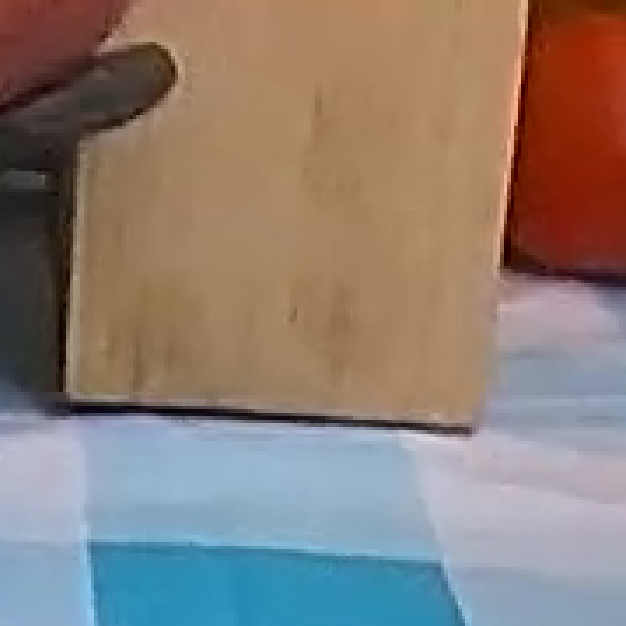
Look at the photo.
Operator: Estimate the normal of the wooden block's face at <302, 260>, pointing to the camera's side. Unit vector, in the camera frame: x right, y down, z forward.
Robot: (0.14, 0.13, -0.98)
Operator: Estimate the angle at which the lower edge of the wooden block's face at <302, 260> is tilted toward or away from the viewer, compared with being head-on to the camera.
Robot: 7° away
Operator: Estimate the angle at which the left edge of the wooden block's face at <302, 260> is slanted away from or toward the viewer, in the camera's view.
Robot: 8° toward
